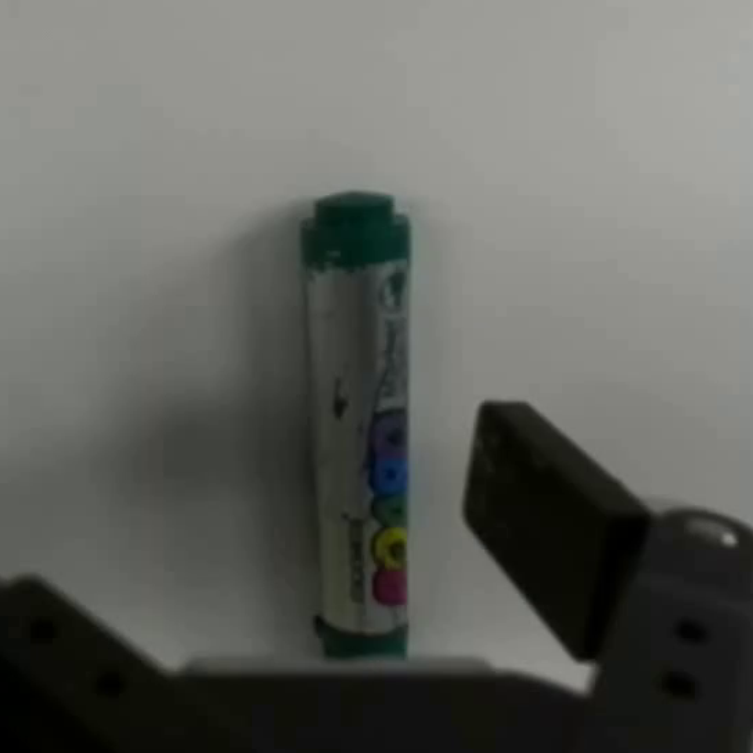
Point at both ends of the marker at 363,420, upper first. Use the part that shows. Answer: 359,192 and 367,659
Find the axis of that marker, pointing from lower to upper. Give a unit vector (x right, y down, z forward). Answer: x=0.00, y=-0.96, z=-0.28
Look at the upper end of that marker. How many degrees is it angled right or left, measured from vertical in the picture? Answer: left by 1 deg
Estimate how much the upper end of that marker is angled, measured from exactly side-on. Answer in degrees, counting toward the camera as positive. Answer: 20
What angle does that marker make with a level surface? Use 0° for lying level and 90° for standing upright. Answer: 1 deg
